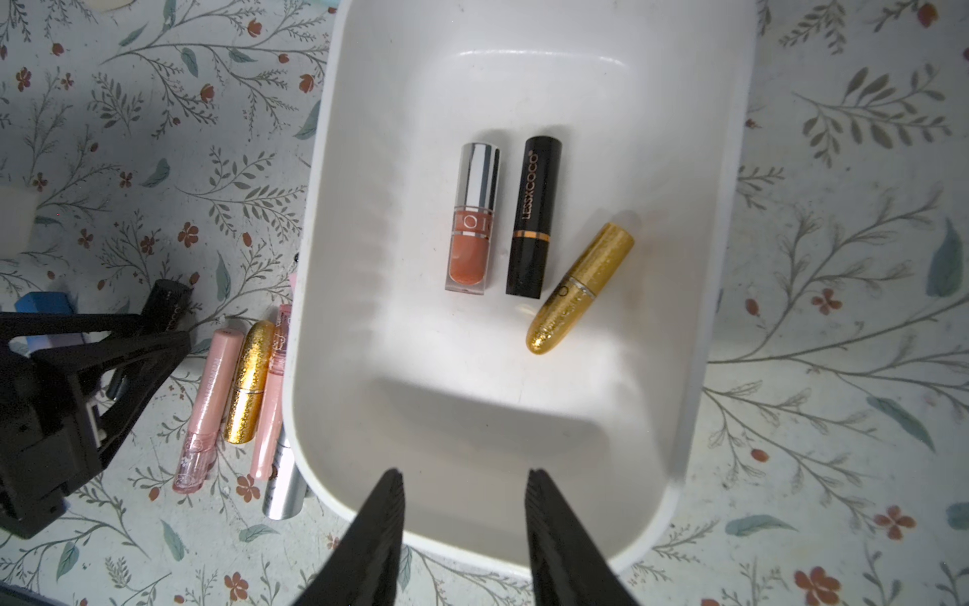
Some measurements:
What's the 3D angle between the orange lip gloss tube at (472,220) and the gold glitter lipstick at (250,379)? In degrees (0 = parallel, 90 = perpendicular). 8°
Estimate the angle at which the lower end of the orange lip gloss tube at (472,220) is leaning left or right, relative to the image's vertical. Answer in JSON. {"direction": "left", "degrees": 7}
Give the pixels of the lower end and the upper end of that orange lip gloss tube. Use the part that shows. (463,292) and (482,142)
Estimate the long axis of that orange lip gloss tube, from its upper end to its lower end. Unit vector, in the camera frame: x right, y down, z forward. x=-0.14, y=0.99, z=0.08
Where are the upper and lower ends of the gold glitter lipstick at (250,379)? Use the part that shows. (263,320) and (235,443)
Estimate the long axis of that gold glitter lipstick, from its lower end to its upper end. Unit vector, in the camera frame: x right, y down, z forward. x=0.28, y=-0.96, z=-0.07
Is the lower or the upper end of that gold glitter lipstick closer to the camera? The upper end
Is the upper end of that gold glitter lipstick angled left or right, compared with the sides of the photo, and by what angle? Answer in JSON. {"direction": "right", "degrees": 13}
